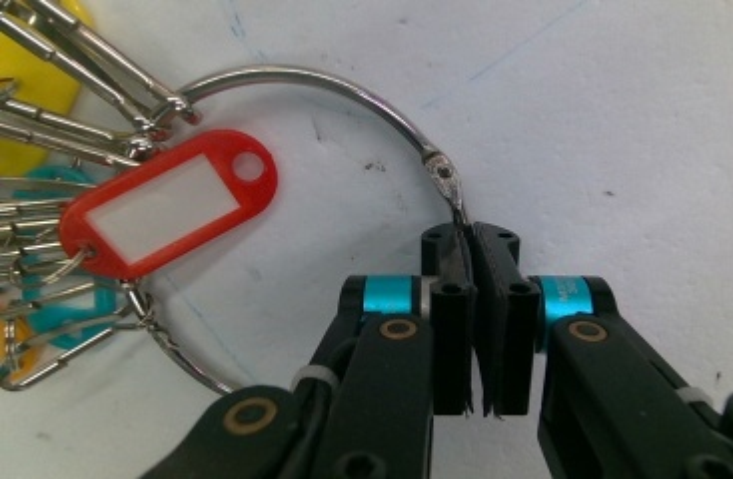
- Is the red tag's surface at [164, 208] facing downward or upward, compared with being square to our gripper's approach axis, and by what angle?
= 1° down
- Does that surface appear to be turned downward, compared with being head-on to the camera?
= Yes
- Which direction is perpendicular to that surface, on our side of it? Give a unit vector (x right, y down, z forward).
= (0.20, 0.30, -0.93)
